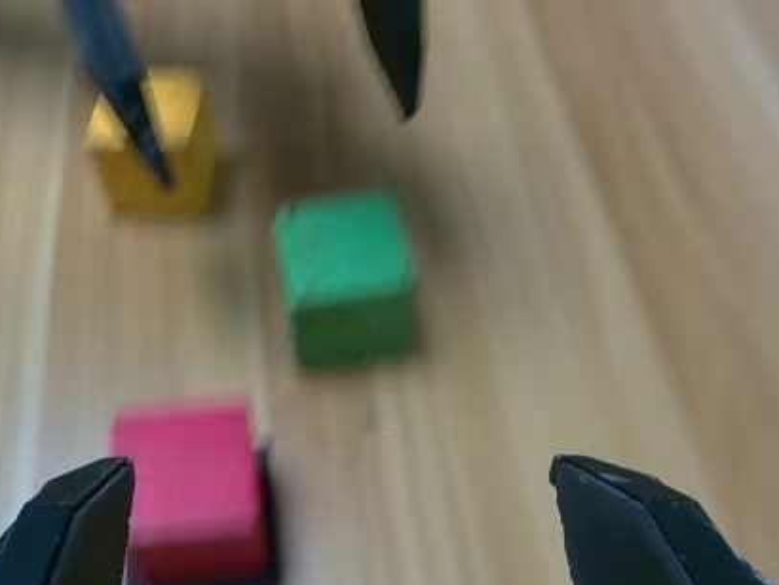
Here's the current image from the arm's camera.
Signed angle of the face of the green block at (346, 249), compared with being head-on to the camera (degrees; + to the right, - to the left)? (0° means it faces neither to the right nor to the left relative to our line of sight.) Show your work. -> Normal (right, down, forward): [0.10, -0.61, -0.78]
Result: 4
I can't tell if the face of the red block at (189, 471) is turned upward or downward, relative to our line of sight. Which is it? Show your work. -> Normal (right, down, forward): [0.11, -0.64, -0.76]
Result: up
